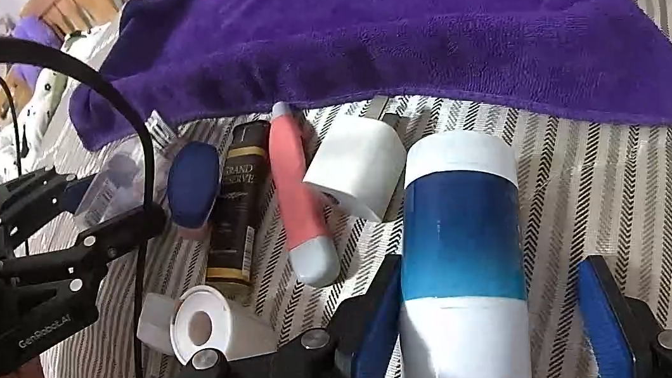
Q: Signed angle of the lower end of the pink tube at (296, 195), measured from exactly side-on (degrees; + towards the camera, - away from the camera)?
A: 37
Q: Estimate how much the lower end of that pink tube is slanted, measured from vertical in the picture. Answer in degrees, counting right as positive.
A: 14
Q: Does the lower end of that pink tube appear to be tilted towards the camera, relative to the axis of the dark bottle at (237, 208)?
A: Yes.
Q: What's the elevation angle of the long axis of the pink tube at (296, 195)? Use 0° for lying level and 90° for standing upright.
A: 1°.
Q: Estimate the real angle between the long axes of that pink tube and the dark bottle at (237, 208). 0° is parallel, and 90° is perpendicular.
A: 23°.
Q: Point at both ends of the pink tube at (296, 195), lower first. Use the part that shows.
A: (322, 285) and (276, 103)
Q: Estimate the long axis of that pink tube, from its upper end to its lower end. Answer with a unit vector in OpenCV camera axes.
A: (0.26, 0.79, -0.56)
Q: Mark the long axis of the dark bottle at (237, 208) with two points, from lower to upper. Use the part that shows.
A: (225, 299) and (258, 118)
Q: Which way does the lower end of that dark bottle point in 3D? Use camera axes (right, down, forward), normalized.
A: (-0.10, 0.90, -0.43)
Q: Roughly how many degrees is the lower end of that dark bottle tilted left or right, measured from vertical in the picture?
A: Left by 10°.
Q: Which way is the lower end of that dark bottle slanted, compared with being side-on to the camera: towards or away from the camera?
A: Towards.
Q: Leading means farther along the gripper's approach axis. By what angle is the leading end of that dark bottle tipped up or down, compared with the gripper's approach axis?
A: Up by 46°.
